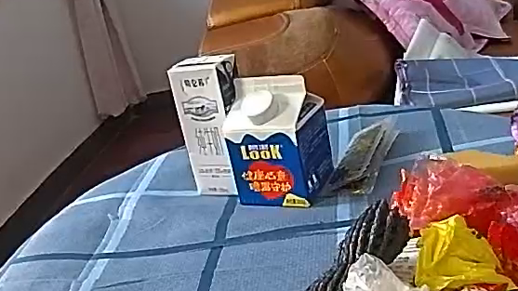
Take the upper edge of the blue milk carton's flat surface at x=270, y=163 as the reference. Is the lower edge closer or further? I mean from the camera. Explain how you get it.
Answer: Normal (right, down, forward): [-0.42, 0.39, -0.82]
Result: further
